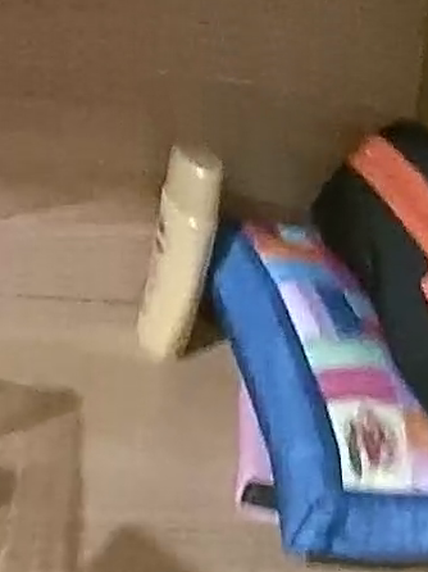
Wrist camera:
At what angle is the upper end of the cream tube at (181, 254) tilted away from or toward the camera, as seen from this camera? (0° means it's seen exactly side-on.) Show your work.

Ends: upper (197, 145); lower (158, 362)
Axis, lower to upper (right, down, forward): x=0.21, y=-0.85, z=-0.49
Result: 28° toward the camera

